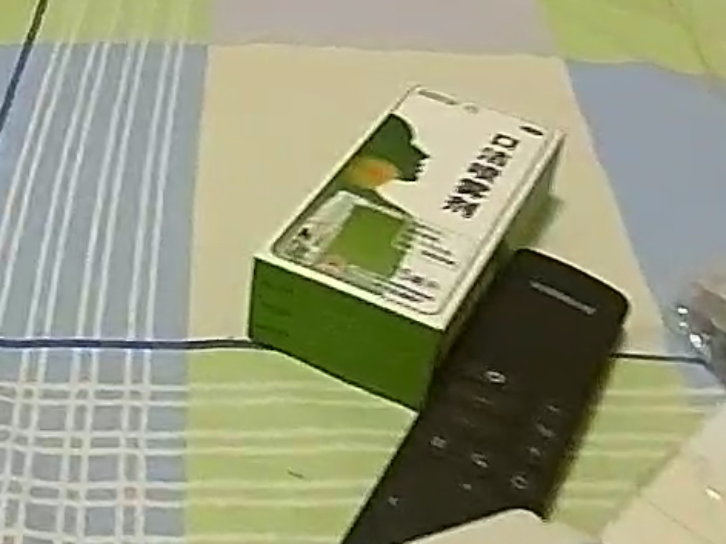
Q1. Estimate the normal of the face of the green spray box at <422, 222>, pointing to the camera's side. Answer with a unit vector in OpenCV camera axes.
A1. x=0.12, y=-0.76, z=-0.64

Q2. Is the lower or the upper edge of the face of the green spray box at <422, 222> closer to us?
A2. lower

